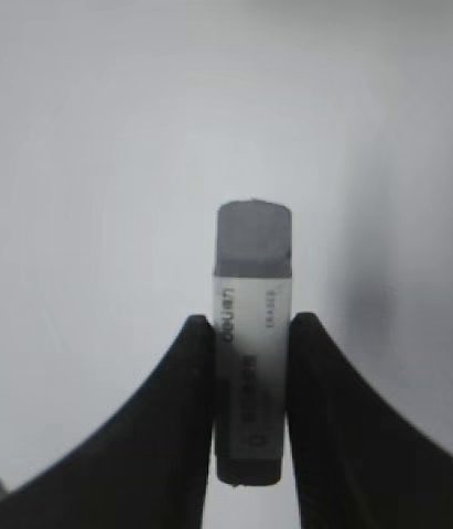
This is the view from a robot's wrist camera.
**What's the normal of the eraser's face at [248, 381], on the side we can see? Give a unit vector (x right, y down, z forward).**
x=-0.02, y=0.29, z=-0.96

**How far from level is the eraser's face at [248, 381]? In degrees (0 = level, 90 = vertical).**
17 deg

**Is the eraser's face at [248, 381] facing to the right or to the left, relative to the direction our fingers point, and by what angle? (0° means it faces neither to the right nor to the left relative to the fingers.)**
0 deg

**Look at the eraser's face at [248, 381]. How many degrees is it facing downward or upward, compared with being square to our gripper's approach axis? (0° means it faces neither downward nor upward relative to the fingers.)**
10 deg up

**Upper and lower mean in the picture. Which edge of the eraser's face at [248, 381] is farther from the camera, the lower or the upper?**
lower

